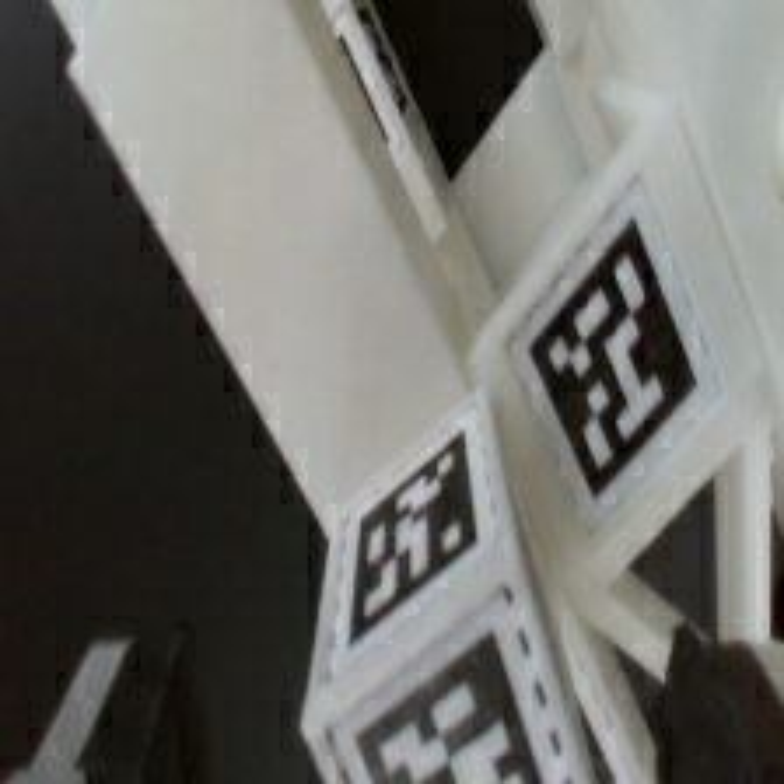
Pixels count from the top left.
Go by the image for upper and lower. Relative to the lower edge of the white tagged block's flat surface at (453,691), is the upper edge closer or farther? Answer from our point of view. closer
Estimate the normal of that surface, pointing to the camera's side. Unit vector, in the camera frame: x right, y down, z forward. x=-0.04, y=0.36, z=-0.93
